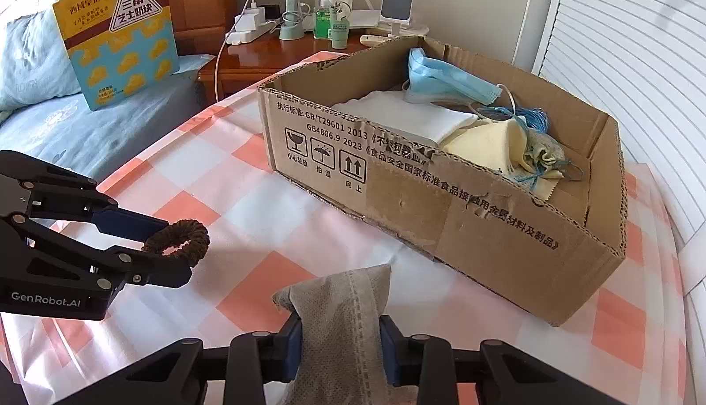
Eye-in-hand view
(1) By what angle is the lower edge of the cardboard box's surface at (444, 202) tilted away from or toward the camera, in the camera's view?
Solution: 35 deg away
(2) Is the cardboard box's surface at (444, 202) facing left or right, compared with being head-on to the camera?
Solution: Left
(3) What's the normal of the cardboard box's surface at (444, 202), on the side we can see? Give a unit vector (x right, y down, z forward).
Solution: (-0.59, 0.53, -0.60)
